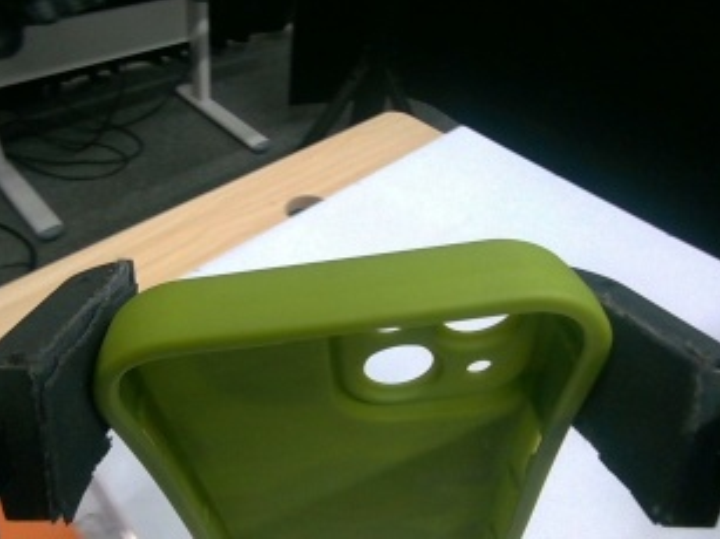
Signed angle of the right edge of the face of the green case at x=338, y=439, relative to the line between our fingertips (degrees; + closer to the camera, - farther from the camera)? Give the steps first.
Normal (right, down, forward): x=0.13, y=0.62, z=-0.77
Line between the fingertips: x=0.99, y=0.00, z=0.13
Result: -2
